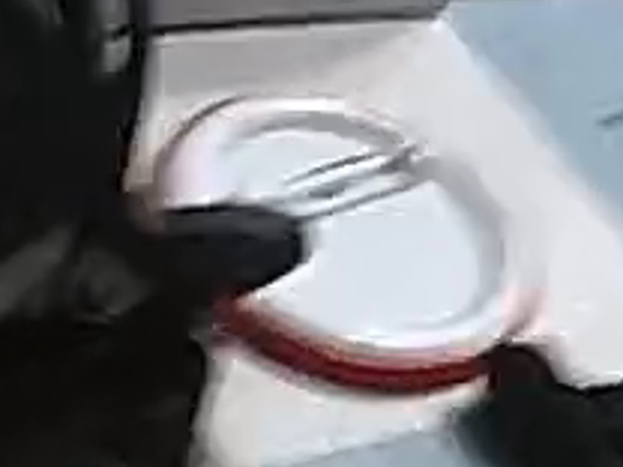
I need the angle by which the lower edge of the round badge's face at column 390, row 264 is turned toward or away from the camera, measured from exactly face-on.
49° toward the camera

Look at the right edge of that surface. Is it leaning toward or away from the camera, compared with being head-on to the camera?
away from the camera

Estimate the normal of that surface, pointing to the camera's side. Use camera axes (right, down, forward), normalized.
[0.29, -0.73, -0.62]

